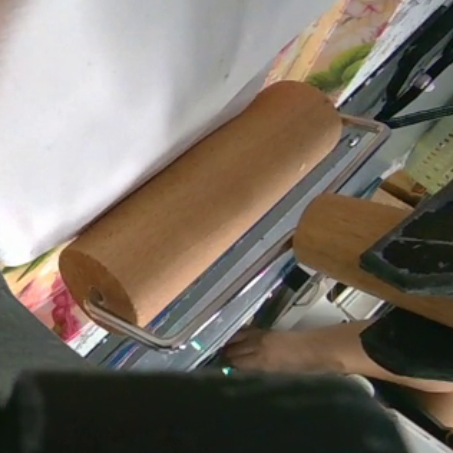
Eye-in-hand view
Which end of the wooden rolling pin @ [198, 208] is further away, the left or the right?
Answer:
right
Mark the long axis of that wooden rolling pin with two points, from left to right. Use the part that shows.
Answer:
[83, 307] and [325, 97]
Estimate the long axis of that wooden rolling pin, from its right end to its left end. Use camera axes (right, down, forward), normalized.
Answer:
(-0.56, 0.55, -0.62)
